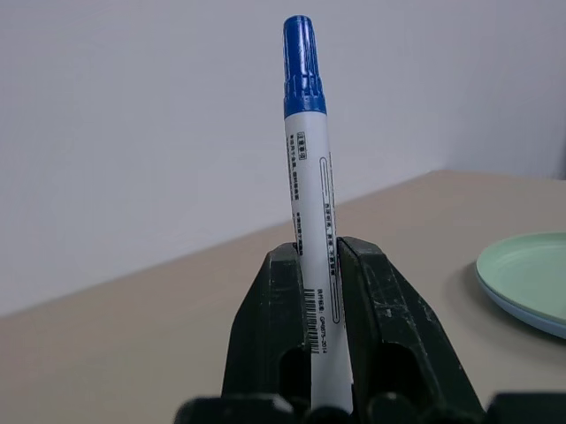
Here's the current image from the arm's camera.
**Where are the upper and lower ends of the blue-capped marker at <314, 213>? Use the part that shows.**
<295, 16> and <333, 412>

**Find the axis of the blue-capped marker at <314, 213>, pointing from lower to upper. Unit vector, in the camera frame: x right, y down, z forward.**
(-0.09, -0.99, 0.09)

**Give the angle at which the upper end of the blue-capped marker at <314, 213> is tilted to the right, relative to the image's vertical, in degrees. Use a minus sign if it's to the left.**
-5

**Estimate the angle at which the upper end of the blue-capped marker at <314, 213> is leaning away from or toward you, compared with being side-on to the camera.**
6° away.

